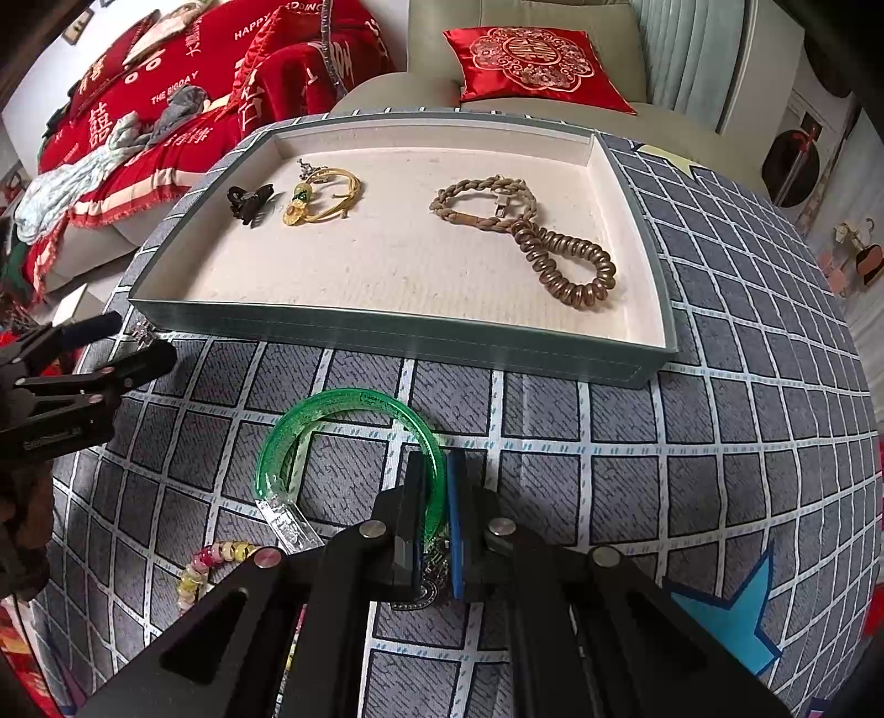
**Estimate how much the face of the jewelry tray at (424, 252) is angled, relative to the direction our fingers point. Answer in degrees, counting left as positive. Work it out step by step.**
Normal (right, down, forward): [-0.02, -0.49, -0.87]
Fingers: [-0.03, -0.20, 0.98]
Result: 4

